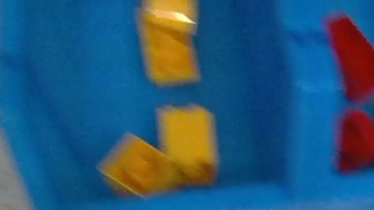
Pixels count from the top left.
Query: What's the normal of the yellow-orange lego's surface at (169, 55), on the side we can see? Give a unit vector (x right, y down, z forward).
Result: (0.02, -0.38, -0.93)
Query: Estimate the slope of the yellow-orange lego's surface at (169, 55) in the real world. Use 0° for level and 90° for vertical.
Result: 15 deg
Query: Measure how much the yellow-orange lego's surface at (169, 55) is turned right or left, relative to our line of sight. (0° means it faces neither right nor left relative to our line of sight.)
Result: 0 deg
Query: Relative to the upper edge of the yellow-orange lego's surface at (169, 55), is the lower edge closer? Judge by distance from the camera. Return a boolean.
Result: true
